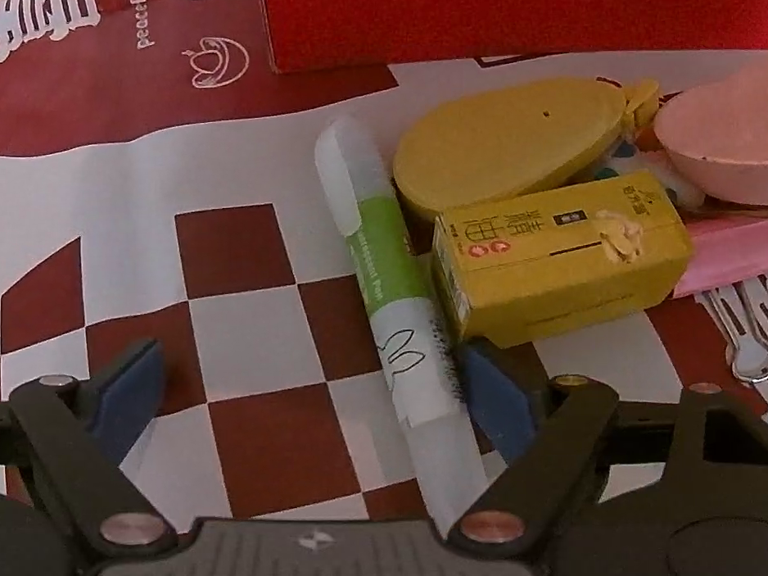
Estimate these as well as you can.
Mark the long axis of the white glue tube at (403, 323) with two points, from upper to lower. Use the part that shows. (338, 118) and (463, 527)
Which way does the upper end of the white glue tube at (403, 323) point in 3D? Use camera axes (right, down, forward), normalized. [-0.26, -0.86, 0.44]
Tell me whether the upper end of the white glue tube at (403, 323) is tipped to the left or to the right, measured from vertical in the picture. To the left.
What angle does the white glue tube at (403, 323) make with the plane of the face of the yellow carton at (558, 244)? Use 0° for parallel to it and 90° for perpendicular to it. 0 degrees.
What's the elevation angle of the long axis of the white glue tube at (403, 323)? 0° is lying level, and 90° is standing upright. 2 degrees.
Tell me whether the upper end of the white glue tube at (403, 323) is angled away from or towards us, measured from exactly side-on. Away from us.
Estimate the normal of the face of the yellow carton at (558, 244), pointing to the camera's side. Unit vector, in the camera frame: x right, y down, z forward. [0.02, -0.45, -0.89]
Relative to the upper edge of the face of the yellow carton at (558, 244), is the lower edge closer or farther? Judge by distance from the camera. Closer.
